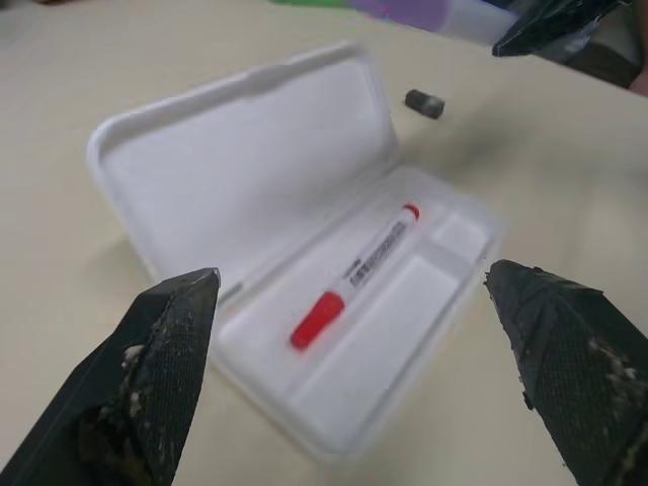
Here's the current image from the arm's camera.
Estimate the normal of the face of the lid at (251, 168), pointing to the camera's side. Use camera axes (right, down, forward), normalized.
(0.73, 0.04, -0.68)
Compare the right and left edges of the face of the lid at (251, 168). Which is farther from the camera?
right
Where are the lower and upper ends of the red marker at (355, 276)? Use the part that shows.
(294, 347) and (416, 206)
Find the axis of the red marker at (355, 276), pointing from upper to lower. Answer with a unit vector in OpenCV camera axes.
(-0.57, 0.55, -0.61)
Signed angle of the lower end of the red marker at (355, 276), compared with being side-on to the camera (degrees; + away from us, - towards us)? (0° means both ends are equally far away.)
-39
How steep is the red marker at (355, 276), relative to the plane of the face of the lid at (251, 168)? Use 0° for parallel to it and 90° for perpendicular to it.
1°
